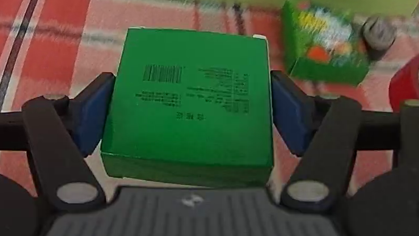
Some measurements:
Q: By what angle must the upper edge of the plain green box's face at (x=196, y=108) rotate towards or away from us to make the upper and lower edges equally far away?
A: turn it 28° towards us
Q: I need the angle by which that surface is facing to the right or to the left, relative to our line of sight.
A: 2° right
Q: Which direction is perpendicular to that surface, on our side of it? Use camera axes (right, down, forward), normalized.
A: x=0.06, y=-0.45, z=-0.89
